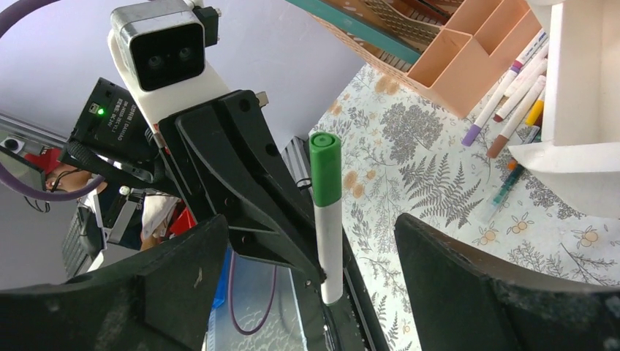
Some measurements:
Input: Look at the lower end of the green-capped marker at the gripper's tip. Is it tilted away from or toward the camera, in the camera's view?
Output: away
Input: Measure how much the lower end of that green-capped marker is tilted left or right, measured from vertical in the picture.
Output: right by 3 degrees
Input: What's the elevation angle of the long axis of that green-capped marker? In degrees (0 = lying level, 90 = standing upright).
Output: 43 degrees
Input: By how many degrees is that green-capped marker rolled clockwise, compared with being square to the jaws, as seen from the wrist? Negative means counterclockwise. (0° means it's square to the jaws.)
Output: -3
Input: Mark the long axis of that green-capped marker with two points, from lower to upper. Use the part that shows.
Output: (x=333, y=304) and (x=324, y=132)
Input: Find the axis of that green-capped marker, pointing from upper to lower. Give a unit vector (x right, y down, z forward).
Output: (0.07, 0.75, 0.65)
